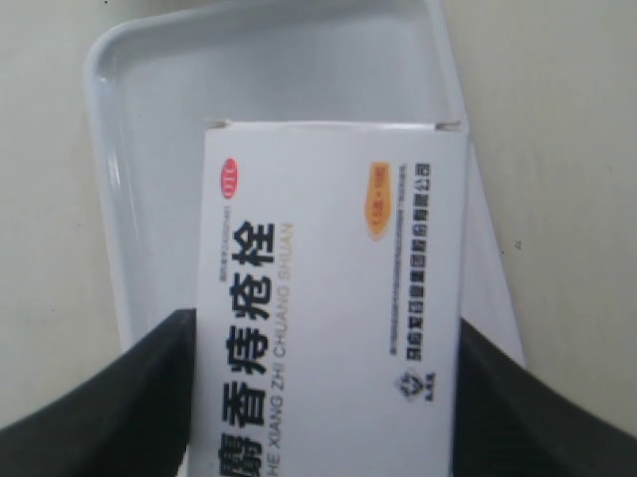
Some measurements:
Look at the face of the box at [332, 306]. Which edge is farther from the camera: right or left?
left
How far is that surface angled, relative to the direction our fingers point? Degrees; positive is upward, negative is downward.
24
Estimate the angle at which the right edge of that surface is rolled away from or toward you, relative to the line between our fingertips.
12 degrees toward
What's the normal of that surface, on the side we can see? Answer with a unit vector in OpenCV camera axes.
x=-0.20, y=-0.02, z=-0.98
